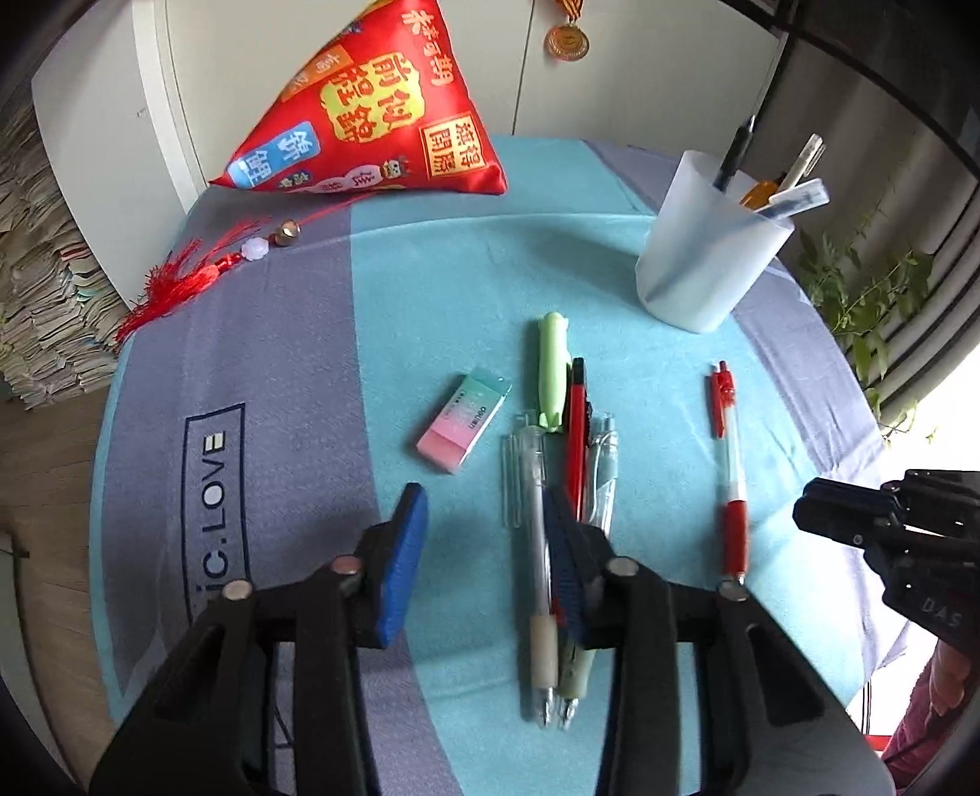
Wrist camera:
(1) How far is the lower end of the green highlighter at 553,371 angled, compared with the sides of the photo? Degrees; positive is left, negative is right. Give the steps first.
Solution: Ends: lower 550,431; upper 554,311
Result: 2
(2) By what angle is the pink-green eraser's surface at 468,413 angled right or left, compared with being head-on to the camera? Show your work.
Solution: Normal (right, down, forward): x=0.07, y=-0.49, z=-0.87
Result: right by 1°
